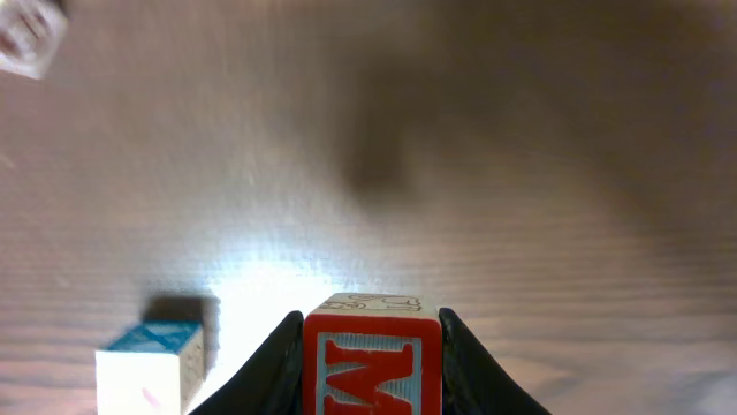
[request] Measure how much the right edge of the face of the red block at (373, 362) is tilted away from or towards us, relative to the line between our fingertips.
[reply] towards by 3 degrees
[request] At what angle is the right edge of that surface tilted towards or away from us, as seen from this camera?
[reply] towards by 2 degrees
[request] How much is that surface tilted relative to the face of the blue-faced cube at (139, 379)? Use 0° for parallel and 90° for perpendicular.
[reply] 11 degrees
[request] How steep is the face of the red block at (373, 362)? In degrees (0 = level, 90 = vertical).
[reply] 13 degrees
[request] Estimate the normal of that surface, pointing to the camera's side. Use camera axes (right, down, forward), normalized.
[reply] x=-0.04, y=-0.09, z=-1.00
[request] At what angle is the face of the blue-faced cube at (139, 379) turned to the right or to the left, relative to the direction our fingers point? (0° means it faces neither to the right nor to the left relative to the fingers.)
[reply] right by 4 degrees
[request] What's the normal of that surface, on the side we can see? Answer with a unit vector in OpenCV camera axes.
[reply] x=0.06, y=0.07, z=-1.00
